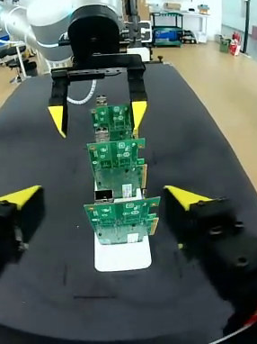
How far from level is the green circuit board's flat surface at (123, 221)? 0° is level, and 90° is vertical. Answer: 89 deg.
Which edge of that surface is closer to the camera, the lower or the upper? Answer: The upper edge.
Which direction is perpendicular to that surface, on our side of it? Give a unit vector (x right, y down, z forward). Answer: (0.11, 0.76, -0.64)
